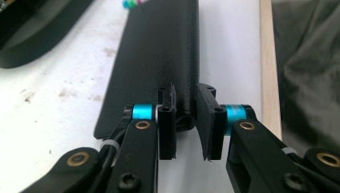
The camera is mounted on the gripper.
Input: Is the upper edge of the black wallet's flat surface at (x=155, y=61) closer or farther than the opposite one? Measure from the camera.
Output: Farther
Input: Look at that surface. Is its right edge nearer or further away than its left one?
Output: Nearer
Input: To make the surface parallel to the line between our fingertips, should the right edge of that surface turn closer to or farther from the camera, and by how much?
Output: Turn it 24° farther from the camera
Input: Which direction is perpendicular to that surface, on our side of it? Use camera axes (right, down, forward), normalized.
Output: (-0.40, -0.46, -0.79)
